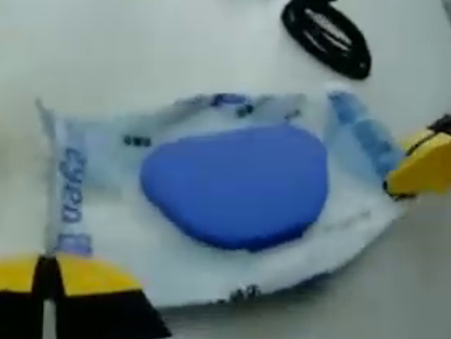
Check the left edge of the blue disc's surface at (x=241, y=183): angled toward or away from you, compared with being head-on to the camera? Toward
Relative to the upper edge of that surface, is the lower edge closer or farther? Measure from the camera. Closer
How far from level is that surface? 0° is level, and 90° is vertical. 5 degrees
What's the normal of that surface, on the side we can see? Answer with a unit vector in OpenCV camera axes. [0.25, -0.58, -0.77]
